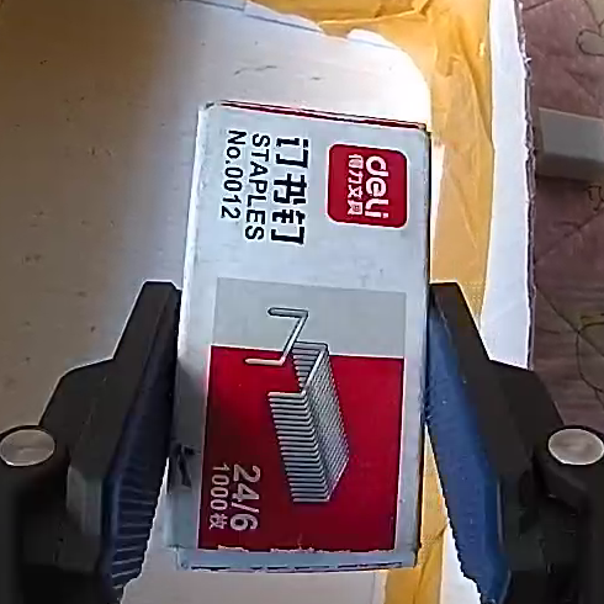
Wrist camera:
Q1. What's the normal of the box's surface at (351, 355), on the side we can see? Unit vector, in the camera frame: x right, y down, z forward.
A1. x=0.20, y=-0.08, z=-0.98

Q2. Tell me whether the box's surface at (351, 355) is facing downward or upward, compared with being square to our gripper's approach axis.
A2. Upward

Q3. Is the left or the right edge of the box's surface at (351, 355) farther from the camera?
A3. The right edge

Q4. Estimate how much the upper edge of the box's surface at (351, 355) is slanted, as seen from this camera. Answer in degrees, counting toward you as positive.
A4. -1

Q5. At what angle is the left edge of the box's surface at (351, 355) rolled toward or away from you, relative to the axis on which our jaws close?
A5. Toward me by 11°

